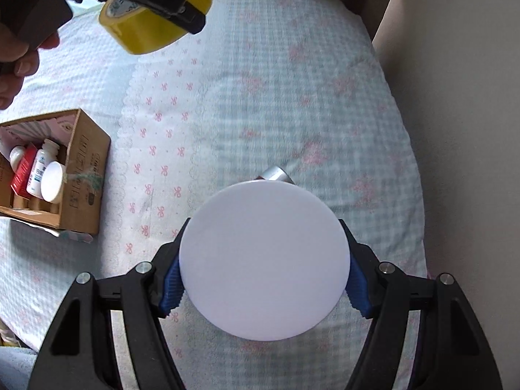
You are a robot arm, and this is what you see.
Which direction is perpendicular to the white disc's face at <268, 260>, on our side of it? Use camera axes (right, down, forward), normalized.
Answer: (-0.01, -0.15, -0.99)
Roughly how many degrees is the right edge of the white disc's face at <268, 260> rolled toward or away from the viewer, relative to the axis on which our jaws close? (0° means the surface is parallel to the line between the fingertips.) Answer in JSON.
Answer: {"direction": "none", "degrees": 0}
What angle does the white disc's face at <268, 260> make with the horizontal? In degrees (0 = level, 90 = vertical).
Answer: 5°.
